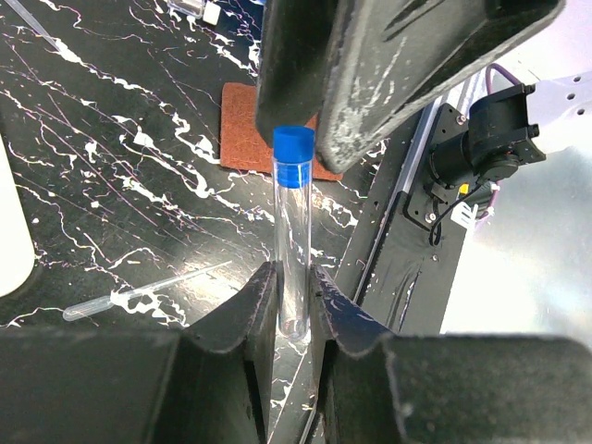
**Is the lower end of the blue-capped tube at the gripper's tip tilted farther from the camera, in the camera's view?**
Yes

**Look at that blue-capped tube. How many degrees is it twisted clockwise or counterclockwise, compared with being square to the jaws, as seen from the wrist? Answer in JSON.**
{"direction": "CCW", "degrees": 1}

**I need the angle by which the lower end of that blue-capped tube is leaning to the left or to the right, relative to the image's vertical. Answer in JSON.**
{"direction": "none", "degrees": 0}

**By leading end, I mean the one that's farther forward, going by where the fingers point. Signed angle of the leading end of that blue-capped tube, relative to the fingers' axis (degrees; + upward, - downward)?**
75

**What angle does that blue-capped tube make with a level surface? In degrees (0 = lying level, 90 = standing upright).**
41°

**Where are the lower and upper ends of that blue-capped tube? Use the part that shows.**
x=293, y=340 and x=293, y=126

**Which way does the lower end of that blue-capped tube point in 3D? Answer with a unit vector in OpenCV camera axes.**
(0.00, 0.83, 0.56)

